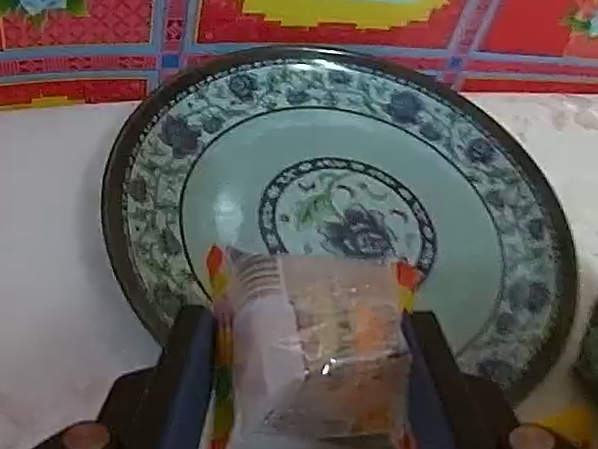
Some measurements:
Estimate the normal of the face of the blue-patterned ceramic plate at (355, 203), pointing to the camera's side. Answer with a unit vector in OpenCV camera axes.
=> x=0.20, y=-0.59, z=-0.78
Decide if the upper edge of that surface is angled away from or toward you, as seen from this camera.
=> Away
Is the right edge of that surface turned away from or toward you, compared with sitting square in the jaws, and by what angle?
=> 11 degrees away
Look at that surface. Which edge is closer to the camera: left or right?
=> Left
